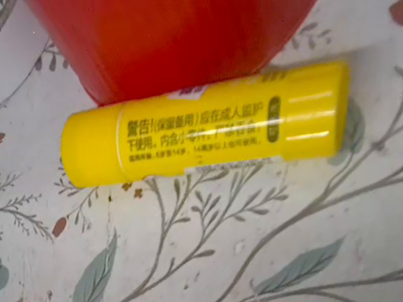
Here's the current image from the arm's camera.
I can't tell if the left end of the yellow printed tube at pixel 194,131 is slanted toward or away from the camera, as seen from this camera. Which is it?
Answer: away
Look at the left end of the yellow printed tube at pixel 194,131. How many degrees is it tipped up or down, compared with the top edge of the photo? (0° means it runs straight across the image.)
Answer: down by 10 degrees
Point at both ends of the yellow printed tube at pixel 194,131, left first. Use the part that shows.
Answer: 61,155 and 347,102
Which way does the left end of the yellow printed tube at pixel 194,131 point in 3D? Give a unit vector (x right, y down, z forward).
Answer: x=-0.95, y=0.08, z=0.31
